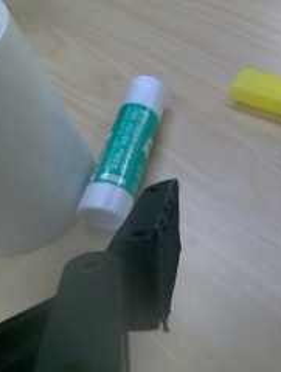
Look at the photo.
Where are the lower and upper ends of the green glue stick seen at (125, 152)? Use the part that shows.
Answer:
(98, 228) and (152, 77)
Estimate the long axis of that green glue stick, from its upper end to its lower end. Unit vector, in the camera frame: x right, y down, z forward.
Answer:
x=-0.24, y=0.83, z=-0.51
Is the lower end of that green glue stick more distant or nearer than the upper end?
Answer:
Nearer
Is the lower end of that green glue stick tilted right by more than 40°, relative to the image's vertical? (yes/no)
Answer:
No
